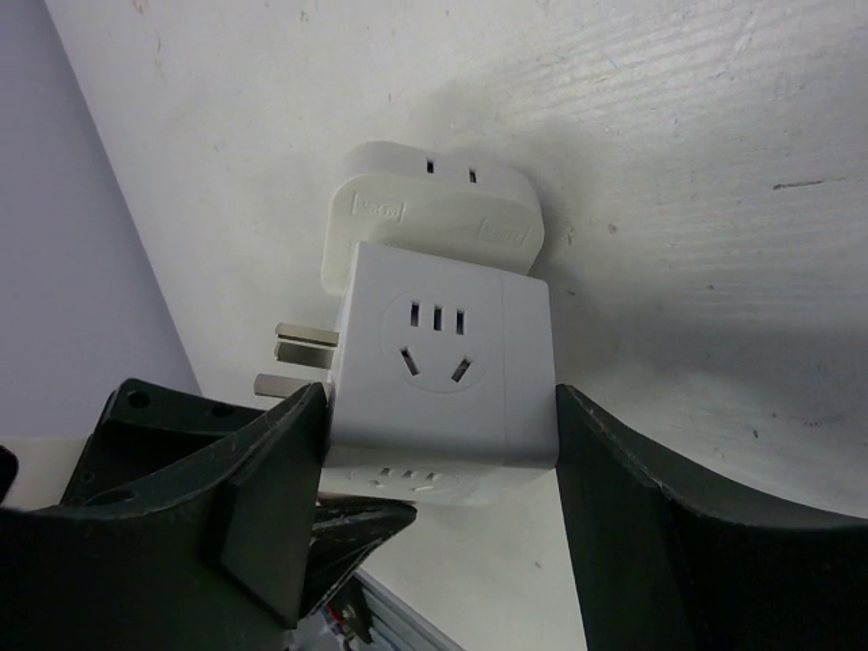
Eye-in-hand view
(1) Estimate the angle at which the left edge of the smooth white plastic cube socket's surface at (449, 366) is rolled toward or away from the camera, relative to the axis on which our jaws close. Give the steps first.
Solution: Normal (right, down, forward): x=0.24, y=-0.48, z=-0.84
Line between the fingertips: x=1.00, y=0.00, z=-0.02
Result: toward the camera by 15°
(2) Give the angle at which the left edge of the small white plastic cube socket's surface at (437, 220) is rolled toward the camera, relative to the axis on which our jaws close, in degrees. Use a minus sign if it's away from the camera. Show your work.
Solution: Normal (right, down, forward): x=0.02, y=0.64, z=-0.76
Line between the fingertips: x=1.00, y=0.00, z=-0.02
Result: 2
